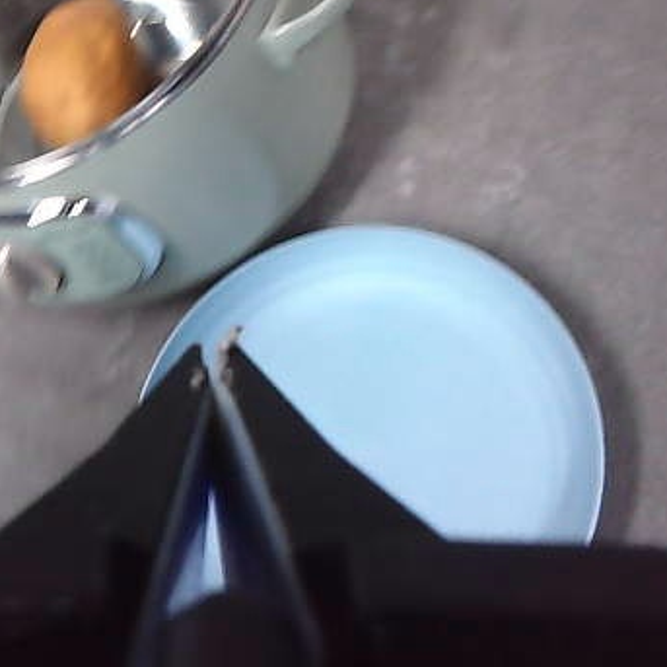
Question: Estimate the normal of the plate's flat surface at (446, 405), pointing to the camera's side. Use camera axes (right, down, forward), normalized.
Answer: (-0.30, -0.37, -0.88)

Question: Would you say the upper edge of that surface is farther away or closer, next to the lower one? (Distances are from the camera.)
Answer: Farther away.

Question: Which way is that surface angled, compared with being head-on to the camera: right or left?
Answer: Left.

